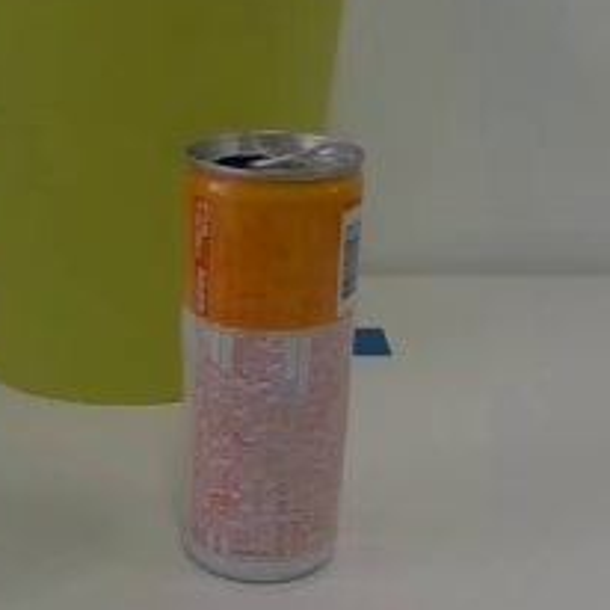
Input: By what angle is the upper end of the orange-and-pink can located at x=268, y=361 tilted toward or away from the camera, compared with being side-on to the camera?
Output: Toward the camera by 23°.
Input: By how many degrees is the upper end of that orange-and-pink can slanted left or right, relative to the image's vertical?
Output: Right by 3°.
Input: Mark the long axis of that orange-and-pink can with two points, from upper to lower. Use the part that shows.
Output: x=281, y=131 and x=256, y=580
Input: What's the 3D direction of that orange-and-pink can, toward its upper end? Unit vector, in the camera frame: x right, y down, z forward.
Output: x=0.06, y=-0.94, z=-0.34
